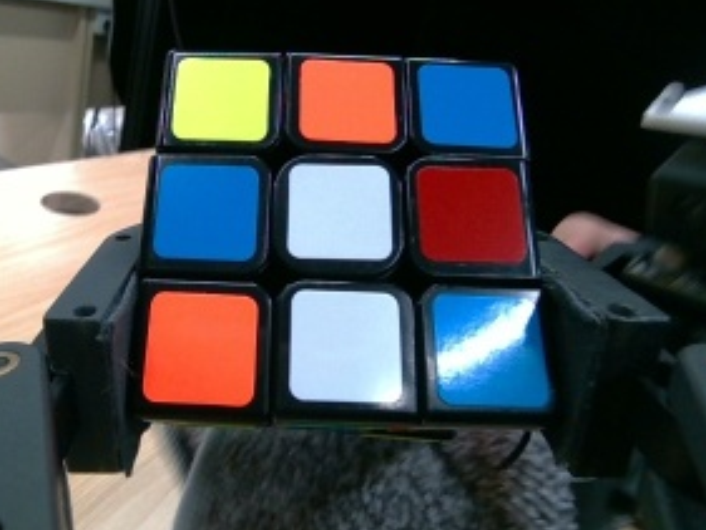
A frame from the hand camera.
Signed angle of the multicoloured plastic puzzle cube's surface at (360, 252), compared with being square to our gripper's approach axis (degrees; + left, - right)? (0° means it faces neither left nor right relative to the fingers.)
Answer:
4
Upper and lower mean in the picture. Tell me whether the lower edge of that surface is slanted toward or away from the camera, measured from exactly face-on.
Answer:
Toward
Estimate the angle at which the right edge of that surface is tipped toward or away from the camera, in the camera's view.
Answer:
6 deg away
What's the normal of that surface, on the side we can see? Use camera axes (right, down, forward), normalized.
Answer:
x=0.09, y=-0.29, z=-0.95
